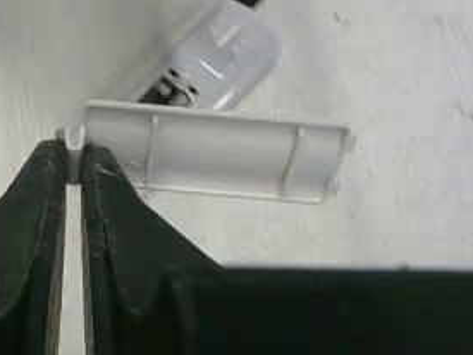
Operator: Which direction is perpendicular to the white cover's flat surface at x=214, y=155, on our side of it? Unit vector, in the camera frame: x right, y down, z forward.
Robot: [0.08, 0.67, -0.74]
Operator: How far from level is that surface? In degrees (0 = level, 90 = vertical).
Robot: 52°.
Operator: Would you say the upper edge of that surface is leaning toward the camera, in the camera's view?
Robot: Yes.
